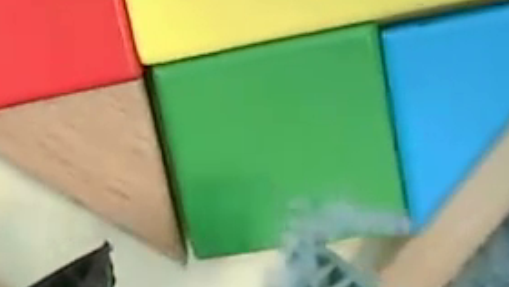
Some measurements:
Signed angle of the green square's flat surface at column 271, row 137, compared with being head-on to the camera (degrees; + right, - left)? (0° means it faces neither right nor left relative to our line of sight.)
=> 2
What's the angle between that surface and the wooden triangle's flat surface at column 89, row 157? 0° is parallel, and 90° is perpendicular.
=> 1°
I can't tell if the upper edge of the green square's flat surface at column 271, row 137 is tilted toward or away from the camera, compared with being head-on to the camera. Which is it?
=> toward
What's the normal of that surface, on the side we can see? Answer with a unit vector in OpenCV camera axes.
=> [0.01, 0.31, -0.95]
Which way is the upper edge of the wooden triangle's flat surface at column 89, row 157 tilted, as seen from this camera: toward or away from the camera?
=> toward
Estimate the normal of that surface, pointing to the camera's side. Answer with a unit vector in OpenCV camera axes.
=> [-0.01, 0.31, -0.95]
